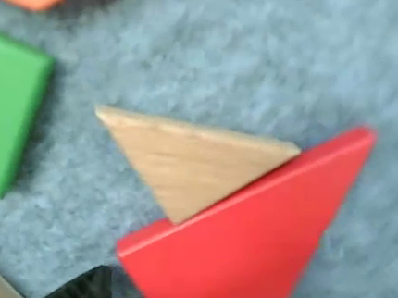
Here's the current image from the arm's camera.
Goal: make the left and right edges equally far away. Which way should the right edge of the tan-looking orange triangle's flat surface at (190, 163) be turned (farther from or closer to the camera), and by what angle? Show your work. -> Normal (right, down, forward): [0.15, 0.32, -0.94]
Result: turn it 8° closer to the camera
